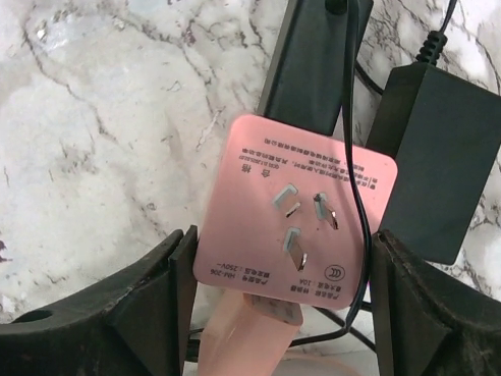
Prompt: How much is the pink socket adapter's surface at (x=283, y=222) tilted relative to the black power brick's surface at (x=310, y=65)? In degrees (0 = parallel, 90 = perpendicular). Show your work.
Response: Normal (right, down, forward): x=0.06, y=0.20, z=-0.98
Other normal: x=0.01, y=0.15, z=-0.99
Result: 4°

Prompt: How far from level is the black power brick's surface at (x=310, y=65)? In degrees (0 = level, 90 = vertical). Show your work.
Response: Normal (right, down, forward): x=0.01, y=0.15, z=-0.99
Up: x=0.09, y=0.23, z=-0.97
Result: 7°

